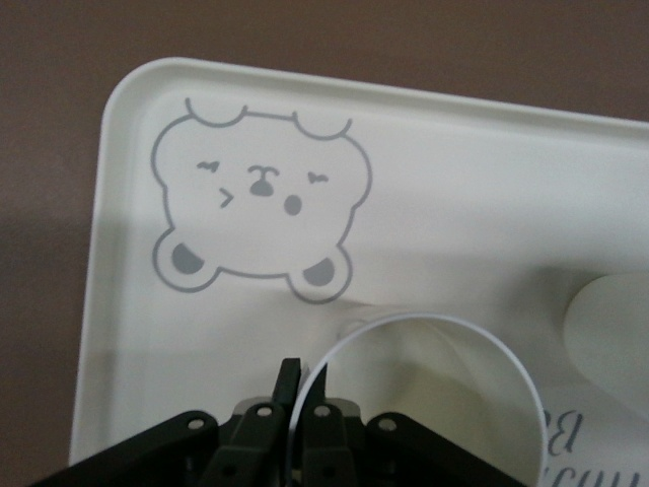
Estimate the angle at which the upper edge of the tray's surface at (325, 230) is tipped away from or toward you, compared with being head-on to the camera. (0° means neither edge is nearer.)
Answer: away from me by 1°
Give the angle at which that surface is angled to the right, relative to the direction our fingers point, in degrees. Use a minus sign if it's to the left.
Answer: 5
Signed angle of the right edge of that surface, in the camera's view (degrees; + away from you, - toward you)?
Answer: 4
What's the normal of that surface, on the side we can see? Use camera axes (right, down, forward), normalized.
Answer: x=0.07, y=0.01, z=-1.00
